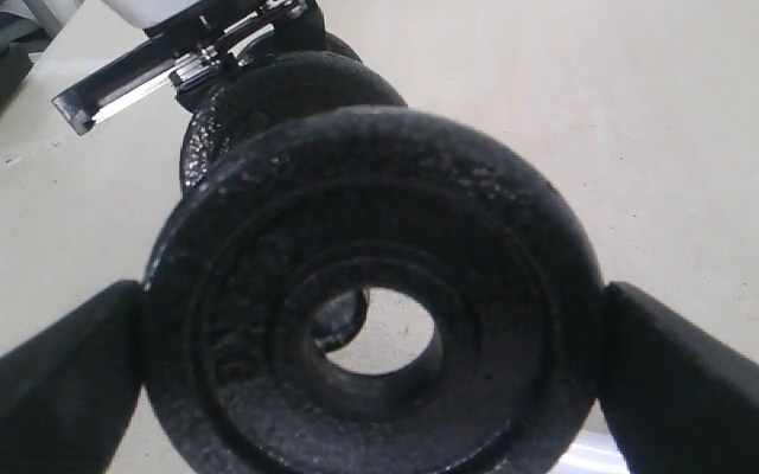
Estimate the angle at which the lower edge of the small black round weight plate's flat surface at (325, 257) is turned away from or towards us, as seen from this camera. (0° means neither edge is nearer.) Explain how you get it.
Normal (right, down, forward): [0.00, 0.33, -0.95]
Result: 21 deg away
